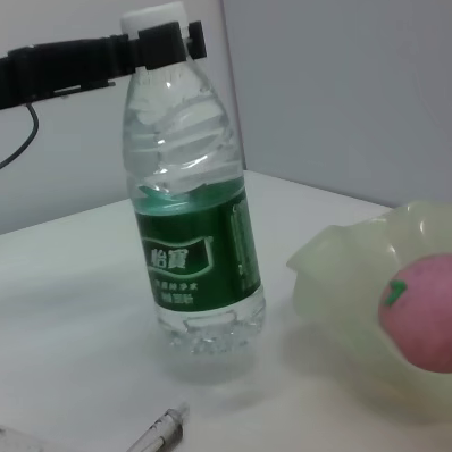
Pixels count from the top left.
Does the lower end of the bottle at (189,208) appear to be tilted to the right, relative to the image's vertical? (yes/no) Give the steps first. Ends: lower (216,353); upper (163,63)
Result: Yes
